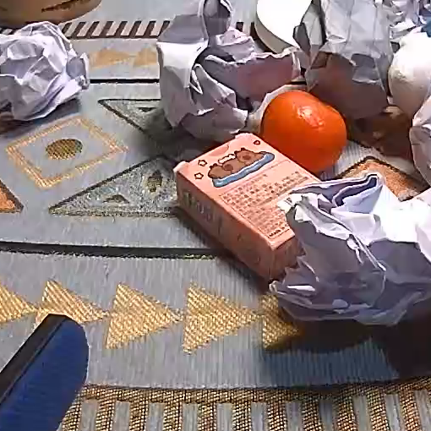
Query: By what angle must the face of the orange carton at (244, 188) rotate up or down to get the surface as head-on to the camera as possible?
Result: turn it 48° down
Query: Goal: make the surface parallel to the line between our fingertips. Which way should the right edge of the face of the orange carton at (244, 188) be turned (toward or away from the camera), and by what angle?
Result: turn it 4° toward the camera
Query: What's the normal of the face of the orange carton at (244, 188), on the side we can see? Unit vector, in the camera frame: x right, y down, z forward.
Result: [-0.03, -0.71, -0.70]
